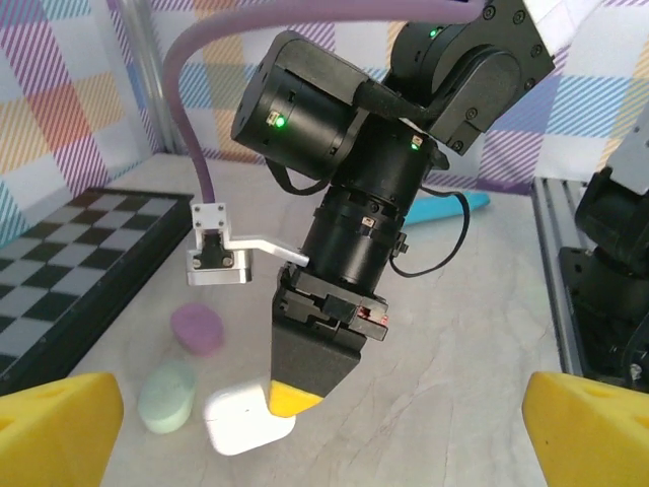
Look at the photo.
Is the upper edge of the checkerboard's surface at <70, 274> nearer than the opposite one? No
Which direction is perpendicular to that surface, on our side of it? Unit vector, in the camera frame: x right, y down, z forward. (-0.02, -0.81, -0.58)
